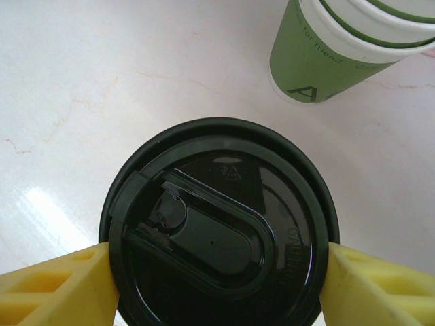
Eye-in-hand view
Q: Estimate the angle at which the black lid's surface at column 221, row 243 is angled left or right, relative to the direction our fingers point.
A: Right by 4°.
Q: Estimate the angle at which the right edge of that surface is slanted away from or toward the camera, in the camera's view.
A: Away from the camera by 4°.
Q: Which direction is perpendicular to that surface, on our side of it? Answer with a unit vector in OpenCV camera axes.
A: (0.06, -0.09, -0.99)
